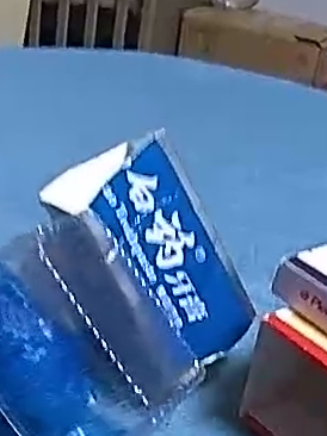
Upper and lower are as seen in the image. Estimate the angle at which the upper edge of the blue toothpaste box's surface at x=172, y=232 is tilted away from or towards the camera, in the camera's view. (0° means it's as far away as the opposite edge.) away from the camera by 13°
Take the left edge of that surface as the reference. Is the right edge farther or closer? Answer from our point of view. farther
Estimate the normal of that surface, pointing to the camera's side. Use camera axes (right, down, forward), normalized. [0.65, -0.18, -0.74]
